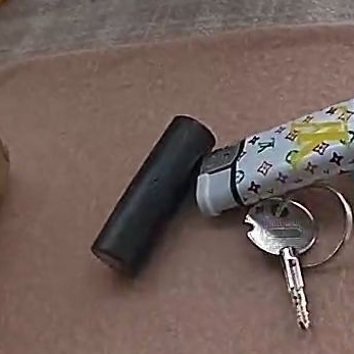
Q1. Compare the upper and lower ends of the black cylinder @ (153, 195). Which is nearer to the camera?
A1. the lower end

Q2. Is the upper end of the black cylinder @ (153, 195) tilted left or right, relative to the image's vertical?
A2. right

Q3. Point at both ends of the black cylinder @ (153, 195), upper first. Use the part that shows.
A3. (197, 119) and (112, 273)

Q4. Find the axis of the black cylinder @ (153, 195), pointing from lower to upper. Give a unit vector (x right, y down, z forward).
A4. [0.46, -0.82, 0.34]

